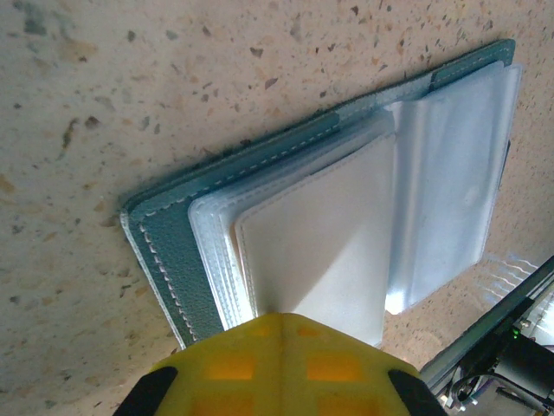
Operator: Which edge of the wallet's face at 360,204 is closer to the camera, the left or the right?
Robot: Left
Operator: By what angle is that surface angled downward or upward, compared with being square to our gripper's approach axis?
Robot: 1 deg up
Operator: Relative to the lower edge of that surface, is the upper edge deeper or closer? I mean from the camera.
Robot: Closer
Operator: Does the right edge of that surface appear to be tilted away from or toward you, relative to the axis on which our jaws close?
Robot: Away
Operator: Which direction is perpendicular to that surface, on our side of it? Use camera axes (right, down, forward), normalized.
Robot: [0.60, 0.35, -0.72]
